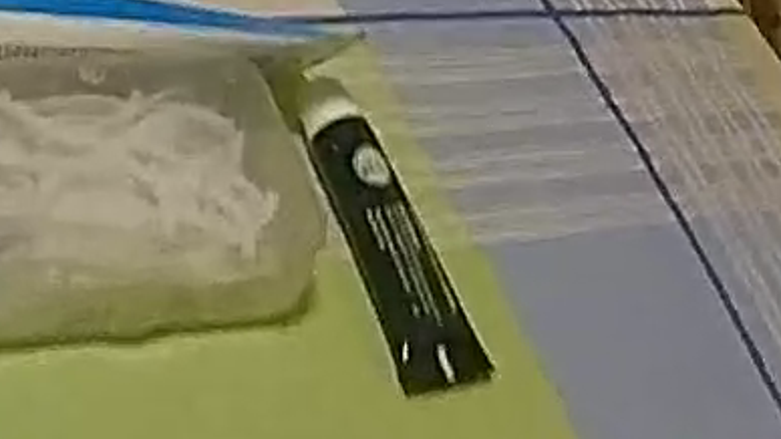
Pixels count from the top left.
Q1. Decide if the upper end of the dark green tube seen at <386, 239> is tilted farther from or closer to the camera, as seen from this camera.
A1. Farther.

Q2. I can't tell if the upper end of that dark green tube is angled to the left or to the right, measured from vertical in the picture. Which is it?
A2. Left.

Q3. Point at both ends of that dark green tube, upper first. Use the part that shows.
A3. <313, 86> and <453, 394>

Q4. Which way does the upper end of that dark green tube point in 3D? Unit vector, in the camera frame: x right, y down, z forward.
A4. [-0.40, -0.85, 0.35]

